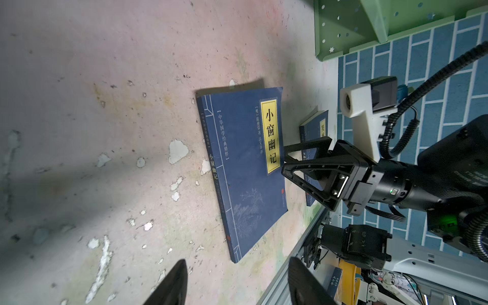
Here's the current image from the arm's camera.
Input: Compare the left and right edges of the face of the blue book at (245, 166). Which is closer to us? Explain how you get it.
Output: Normal (right, down, forward): [0.71, 0.06, -0.70]
Result: The left edge
